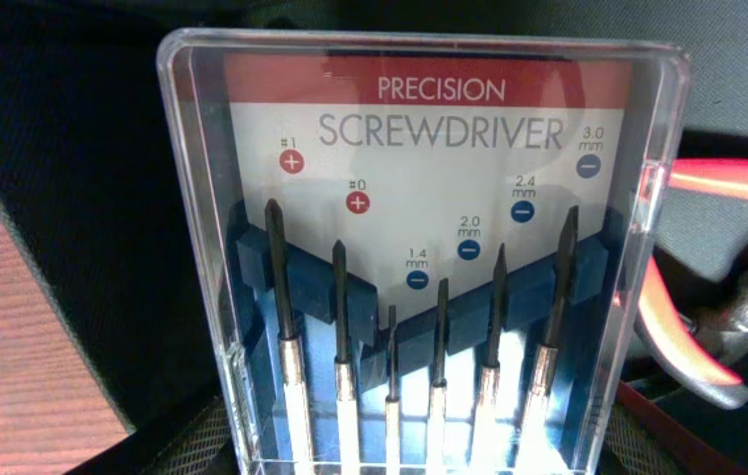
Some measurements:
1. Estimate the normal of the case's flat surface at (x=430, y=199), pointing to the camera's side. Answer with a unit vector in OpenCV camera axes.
[-0.10, 0.32, -0.94]
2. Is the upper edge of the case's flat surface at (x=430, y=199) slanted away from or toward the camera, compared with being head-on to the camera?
toward
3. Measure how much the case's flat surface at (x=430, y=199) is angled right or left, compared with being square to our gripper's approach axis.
0°
